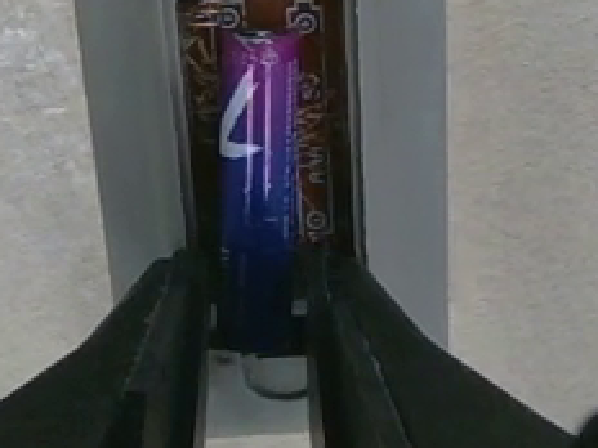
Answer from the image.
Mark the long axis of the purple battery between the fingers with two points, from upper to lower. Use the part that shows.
(265, 32) and (252, 353)
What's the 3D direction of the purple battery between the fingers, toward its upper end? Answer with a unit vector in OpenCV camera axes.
x=0.05, y=-0.94, z=-0.35
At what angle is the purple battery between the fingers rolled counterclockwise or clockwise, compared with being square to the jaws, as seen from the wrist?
Clockwise by 3°
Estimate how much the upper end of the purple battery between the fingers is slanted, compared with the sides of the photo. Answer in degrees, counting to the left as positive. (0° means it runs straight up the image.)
-2
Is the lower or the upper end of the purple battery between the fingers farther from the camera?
The lower end
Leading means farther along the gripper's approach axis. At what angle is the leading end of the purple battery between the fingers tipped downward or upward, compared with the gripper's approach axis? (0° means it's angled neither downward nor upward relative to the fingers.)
Upward by 55°
